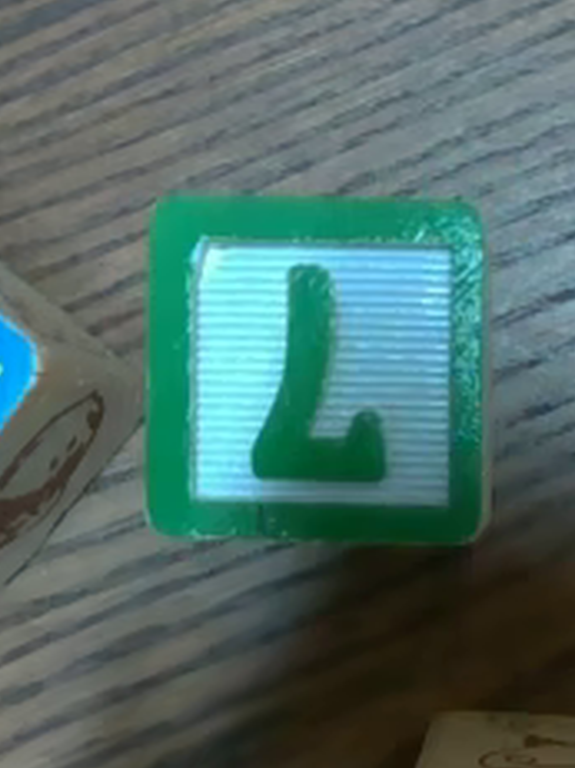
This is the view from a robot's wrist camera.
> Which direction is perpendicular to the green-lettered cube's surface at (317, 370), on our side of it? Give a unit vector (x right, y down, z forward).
(-0.19, -0.09, -0.98)
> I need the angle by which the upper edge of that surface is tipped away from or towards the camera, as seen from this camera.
away by 6 degrees
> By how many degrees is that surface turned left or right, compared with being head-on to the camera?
left by 9 degrees
